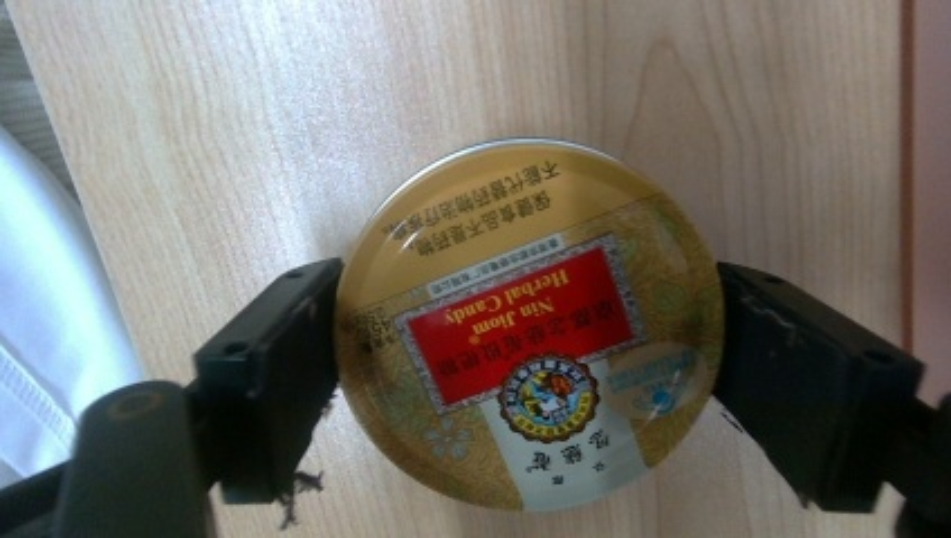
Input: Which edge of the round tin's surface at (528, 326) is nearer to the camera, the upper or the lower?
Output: Upper.
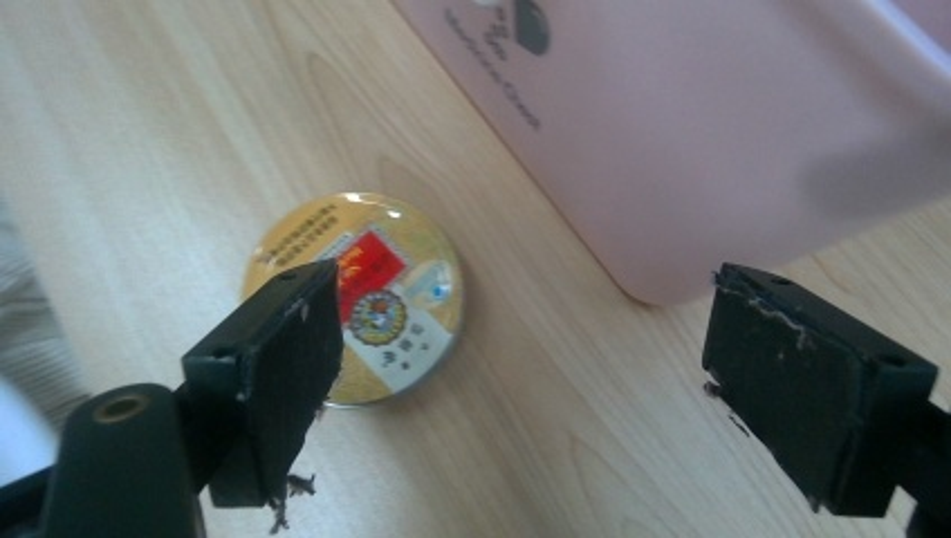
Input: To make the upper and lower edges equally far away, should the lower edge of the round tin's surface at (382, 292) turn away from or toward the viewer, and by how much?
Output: Turn it away from the viewer by 15°.
